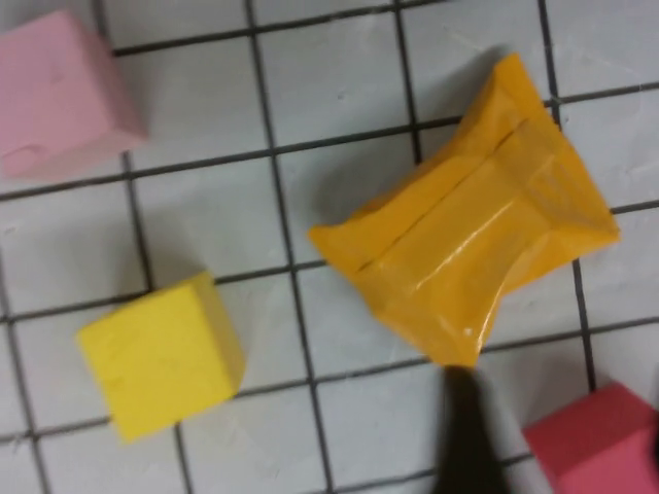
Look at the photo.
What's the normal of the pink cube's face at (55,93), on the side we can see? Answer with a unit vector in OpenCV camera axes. [0.02, 0.05, -1.00]
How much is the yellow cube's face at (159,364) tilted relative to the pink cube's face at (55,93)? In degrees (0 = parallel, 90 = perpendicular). 1 deg
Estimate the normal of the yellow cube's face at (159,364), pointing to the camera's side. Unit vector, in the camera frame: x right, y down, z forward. [0.03, 0.05, -1.00]
